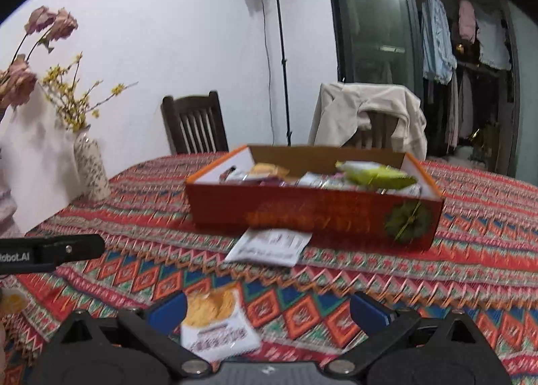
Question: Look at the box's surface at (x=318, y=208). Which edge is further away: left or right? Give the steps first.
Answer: Normal (right, down, forward): x=-0.30, y=0.43, z=-0.85
Result: The left edge.

